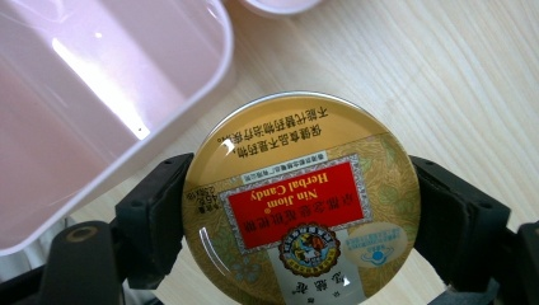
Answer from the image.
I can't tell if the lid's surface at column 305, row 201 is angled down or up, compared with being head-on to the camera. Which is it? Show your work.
Normal (right, down, forward): (0.00, 0.20, -0.98)
Result: down
